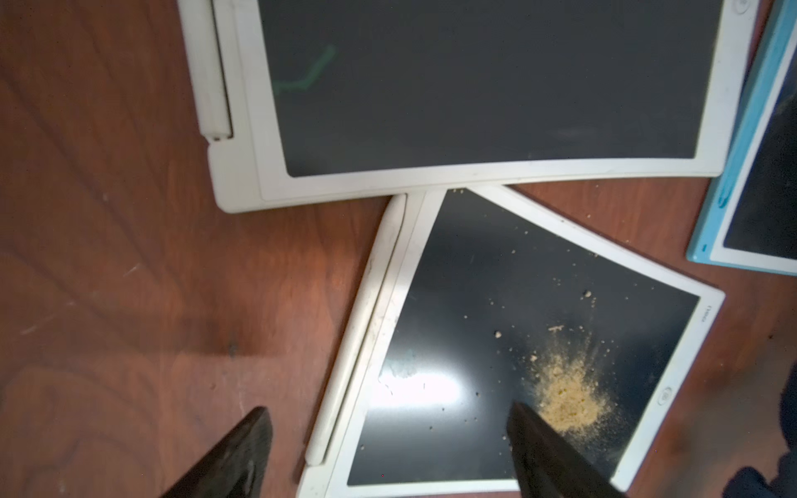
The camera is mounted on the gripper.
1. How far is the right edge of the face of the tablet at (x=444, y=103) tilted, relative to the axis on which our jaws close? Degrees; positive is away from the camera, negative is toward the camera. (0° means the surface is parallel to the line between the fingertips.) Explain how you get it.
Normal (right, down, forward): x=0.31, y=0.21, z=-0.93
Line between the fingertips: x=1.00, y=0.00, z=0.02
Result: 17
